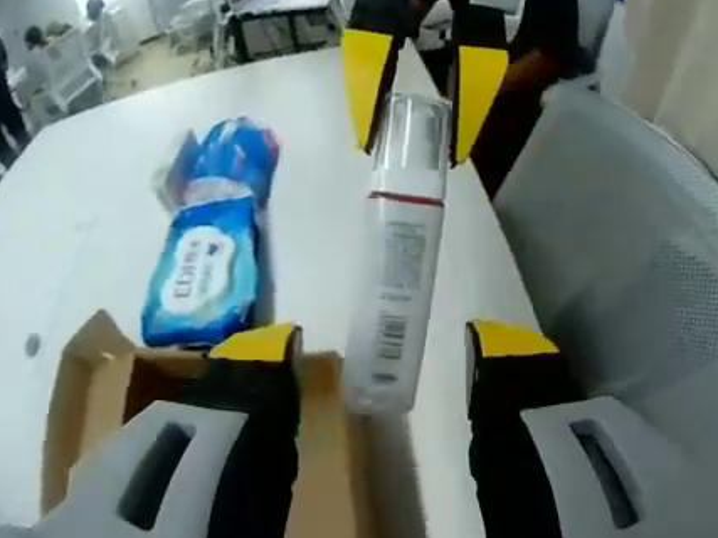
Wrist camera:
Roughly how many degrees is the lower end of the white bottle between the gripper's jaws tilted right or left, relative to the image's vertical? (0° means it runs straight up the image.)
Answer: 7° left.
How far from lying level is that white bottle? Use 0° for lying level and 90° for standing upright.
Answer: 32°.
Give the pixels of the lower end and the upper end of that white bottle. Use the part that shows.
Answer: (378, 415) and (415, 94)
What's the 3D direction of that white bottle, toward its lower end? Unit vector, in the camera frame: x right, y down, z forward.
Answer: x=-0.13, y=0.99, z=0.02
